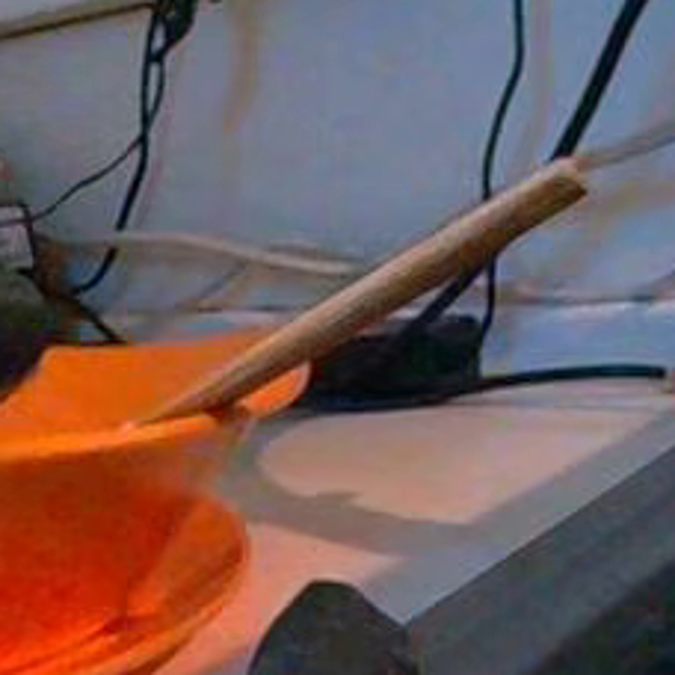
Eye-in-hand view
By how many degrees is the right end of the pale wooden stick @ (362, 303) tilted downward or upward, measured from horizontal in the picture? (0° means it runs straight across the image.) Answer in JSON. {"direction": "up", "degrees": 31}
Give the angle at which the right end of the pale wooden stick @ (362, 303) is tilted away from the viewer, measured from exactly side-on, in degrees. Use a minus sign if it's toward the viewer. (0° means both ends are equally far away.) -23
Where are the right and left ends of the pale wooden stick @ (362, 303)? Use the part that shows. (581, 173) and (146, 431)
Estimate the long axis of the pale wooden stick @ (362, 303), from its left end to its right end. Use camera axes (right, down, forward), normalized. x=0.79, y=-0.46, z=-0.40
